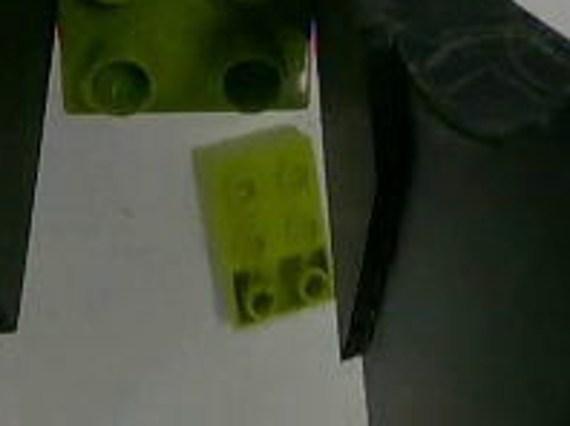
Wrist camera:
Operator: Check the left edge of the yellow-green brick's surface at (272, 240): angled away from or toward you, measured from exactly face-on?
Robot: toward
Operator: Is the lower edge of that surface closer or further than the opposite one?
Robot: further
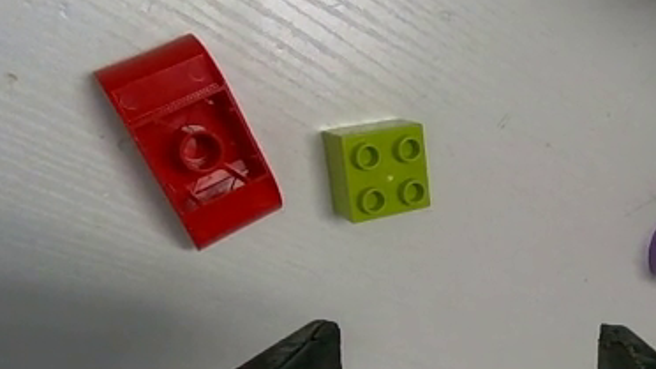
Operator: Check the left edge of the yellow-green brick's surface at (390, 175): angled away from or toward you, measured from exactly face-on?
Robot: toward
